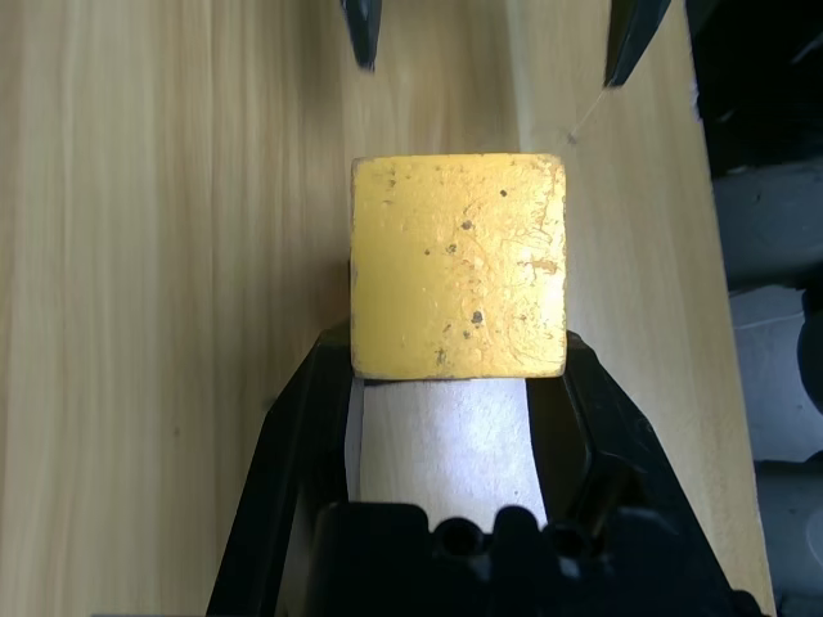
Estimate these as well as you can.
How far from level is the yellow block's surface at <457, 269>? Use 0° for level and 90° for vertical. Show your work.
Normal (right, down, forward): (-0.03, -0.04, -1.00)
Up: (0.09, -0.16, -0.98)
Result: 10 deg.
